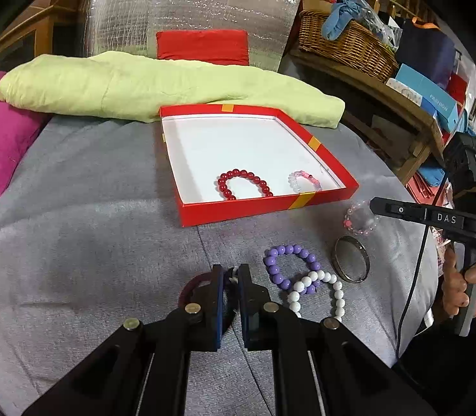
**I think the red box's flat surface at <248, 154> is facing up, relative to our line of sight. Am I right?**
Yes.

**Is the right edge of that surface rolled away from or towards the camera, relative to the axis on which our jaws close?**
Away.

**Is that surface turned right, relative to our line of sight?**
Yes.

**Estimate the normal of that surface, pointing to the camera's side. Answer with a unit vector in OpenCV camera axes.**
[0.21, -0.66, -0.72]

